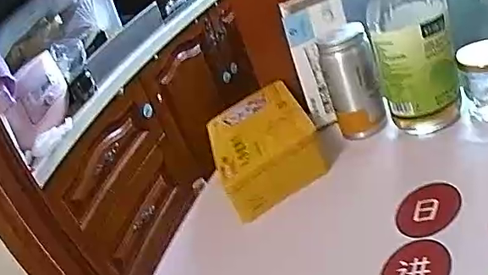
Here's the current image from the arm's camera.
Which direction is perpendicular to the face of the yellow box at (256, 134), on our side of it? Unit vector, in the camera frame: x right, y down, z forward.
[-0.43, -0.81, -0.41]
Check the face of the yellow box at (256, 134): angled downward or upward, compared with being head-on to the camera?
upward
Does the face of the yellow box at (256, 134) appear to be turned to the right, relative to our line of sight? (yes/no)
no
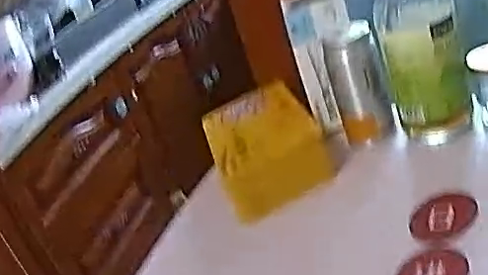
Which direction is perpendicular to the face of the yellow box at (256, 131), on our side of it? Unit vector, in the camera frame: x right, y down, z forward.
[-0.37, -0.84, -0.40]
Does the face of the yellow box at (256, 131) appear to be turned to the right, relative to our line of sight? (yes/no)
no
